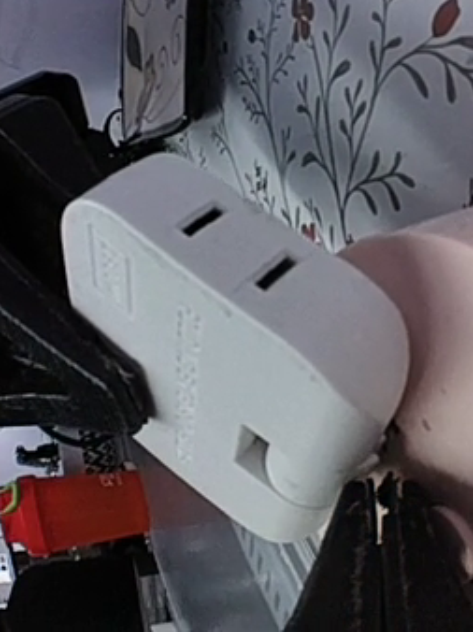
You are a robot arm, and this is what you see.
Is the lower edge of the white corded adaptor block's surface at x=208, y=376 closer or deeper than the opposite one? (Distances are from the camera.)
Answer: Deeper
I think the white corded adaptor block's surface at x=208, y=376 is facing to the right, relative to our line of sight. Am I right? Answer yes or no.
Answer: No
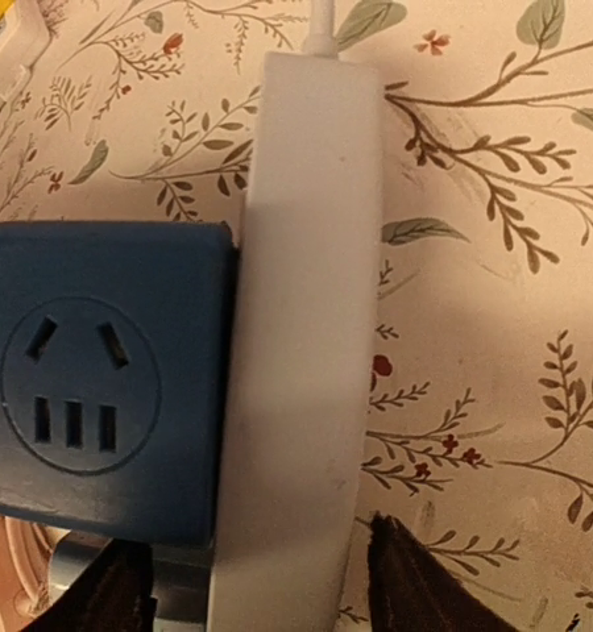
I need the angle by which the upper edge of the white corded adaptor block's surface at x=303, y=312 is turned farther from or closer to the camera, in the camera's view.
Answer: Farther by 8°
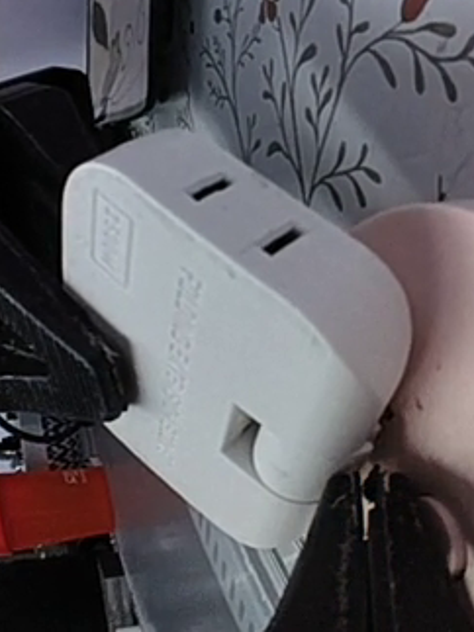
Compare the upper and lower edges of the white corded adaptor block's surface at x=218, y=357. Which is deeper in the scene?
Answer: Lower
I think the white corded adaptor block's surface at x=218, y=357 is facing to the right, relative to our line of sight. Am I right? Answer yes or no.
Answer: No
